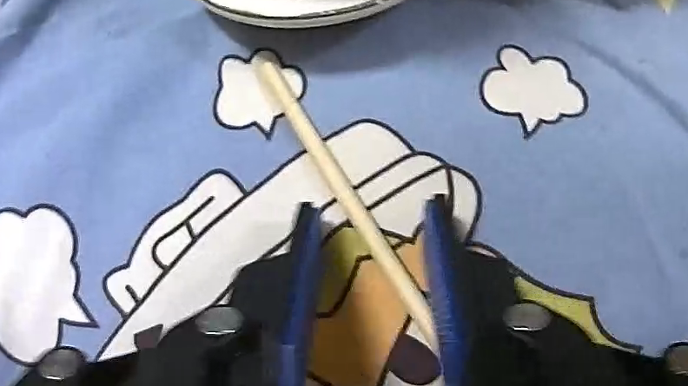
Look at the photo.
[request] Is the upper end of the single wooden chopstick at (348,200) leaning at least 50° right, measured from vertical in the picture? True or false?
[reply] false
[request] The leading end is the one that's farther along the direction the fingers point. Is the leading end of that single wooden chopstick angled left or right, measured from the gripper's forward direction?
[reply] left
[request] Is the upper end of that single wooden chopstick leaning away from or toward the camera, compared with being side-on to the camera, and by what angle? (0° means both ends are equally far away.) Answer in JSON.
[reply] {"direction": "away", "degrees": 25}
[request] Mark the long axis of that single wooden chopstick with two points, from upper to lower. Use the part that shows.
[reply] (261,56) and (440,340)
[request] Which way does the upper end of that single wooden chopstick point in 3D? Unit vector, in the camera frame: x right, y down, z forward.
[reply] (-0.49, -0.78, 0.39)
